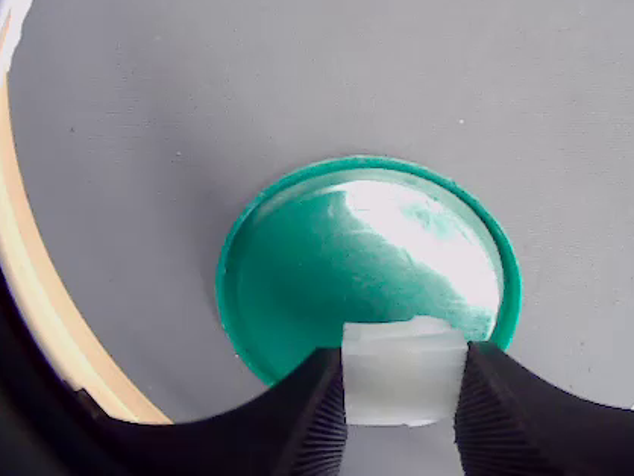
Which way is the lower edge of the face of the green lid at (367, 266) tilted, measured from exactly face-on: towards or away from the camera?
away from the camera
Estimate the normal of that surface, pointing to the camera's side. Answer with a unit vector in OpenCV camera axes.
x=-0.12, y=0.17, z=-0.98
